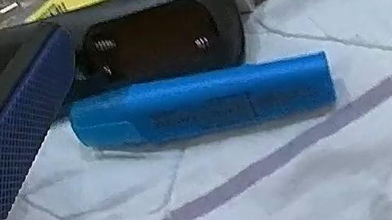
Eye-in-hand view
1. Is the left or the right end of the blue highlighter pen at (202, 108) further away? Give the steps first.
Ends: right (332, 77); left (70, 130)
Axis, left to right (right, down, forward): x=0.94, y=-0.20, z=-0.26
Result: the left end
